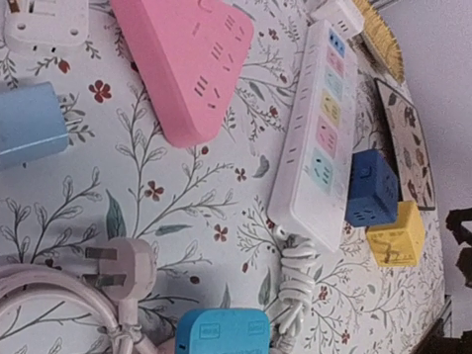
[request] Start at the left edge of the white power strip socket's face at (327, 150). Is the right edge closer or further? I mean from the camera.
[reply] further
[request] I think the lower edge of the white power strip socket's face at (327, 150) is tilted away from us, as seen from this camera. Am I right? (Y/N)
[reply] N
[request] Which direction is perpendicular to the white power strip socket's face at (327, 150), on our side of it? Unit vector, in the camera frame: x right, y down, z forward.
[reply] (0.65, -0.23, -0.72)
